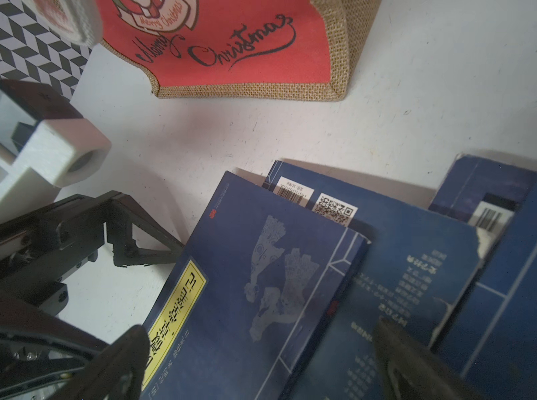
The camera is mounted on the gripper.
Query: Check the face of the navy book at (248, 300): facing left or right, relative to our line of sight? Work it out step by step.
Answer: Normal (right, down, forward): [-0.48, -0.33, -0.82]
Result: left
